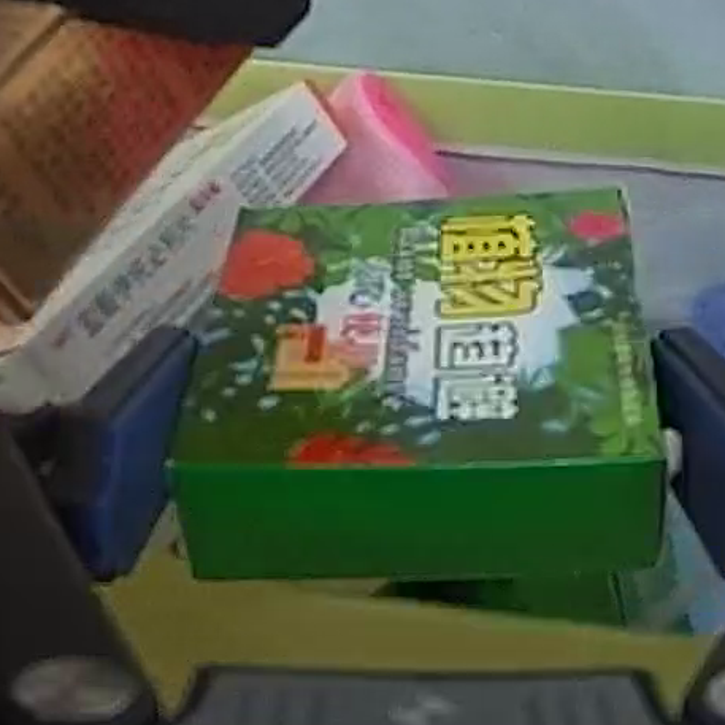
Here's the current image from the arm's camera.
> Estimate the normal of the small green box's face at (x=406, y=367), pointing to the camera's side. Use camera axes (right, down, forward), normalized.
[-0.11, -0.67, -0.73]
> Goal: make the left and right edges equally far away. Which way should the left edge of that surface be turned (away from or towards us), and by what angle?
turn it towards us by 6°
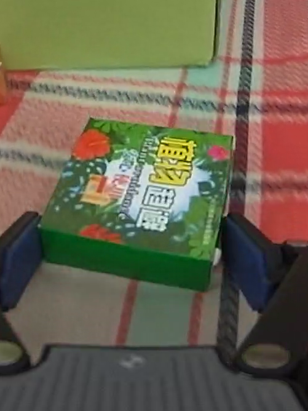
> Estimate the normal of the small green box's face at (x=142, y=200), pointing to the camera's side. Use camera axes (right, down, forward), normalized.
[-0.01, -0.60, -0.80]
